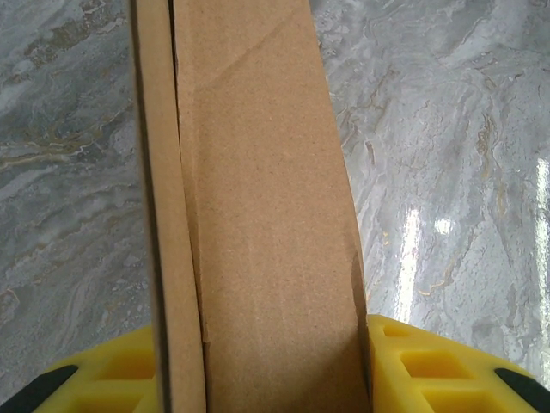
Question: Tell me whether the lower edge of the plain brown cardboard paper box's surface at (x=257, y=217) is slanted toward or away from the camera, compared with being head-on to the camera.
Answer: toward

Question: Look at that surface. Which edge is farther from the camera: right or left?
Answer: right

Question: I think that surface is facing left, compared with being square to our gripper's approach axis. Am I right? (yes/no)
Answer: no

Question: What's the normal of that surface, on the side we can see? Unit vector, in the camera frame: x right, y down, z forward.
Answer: [0.25, -0.28, -0.93]

